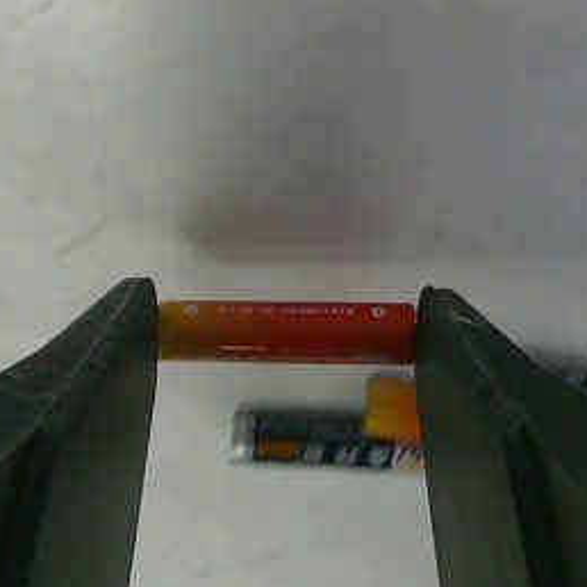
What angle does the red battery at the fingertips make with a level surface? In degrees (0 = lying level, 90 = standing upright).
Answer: 2 degrees
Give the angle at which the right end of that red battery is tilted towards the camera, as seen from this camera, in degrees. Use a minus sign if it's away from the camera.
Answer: 4
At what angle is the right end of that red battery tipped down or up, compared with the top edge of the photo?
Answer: Down by 2 degrees
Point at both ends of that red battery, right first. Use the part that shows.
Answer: (x=414, y=336) and (x=159, y=327)
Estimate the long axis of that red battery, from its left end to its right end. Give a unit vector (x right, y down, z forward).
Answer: [1.00, 0.03, -0.06]
